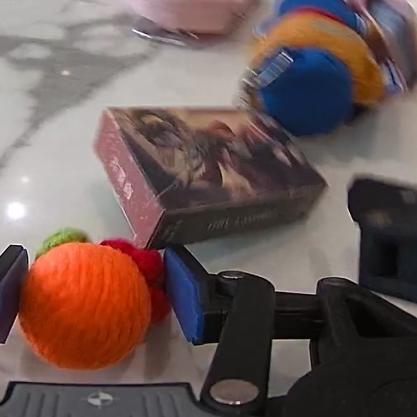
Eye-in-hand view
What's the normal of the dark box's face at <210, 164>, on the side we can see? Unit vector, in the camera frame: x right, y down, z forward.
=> (0.40, -0.62, -0.68)
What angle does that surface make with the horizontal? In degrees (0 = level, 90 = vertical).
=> 14 degrees
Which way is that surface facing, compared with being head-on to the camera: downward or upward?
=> upward
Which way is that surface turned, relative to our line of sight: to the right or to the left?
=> to the right
